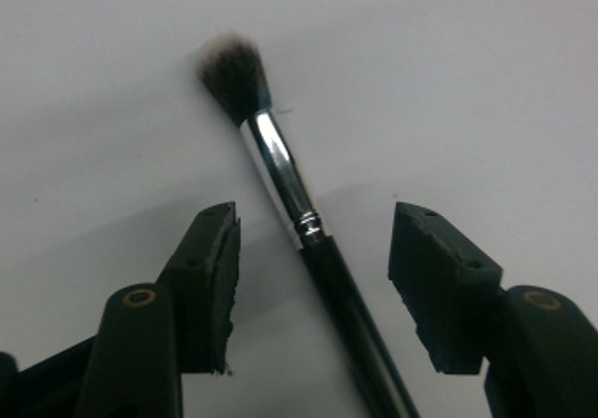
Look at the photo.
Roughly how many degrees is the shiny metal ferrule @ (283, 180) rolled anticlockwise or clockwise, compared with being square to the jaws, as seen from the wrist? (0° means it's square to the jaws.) anticlockwise by 27 deg
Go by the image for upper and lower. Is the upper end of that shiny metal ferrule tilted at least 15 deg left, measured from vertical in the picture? yes
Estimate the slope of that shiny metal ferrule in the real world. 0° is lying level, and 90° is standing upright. 0 deg
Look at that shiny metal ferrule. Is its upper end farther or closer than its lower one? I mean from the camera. farther
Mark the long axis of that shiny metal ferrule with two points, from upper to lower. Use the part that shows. (252, 115) and (313, 243)
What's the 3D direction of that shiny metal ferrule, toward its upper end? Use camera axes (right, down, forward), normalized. (-0.42, -0.90, 0.12)
